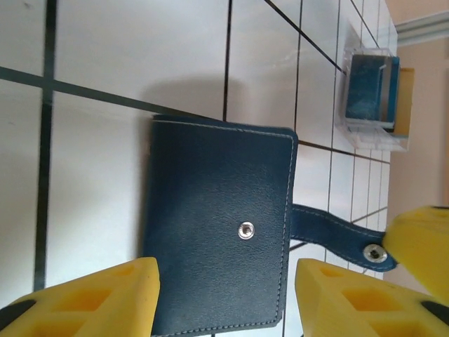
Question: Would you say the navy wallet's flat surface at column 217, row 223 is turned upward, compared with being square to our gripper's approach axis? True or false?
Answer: True

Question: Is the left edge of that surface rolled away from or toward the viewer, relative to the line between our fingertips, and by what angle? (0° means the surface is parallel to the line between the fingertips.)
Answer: Toward by 17 degrees

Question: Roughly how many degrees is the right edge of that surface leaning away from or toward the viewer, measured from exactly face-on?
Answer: Away by 15 degrees

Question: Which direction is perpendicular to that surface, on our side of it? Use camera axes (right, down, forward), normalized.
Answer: x=0.28, y=0.04, z=-0.96

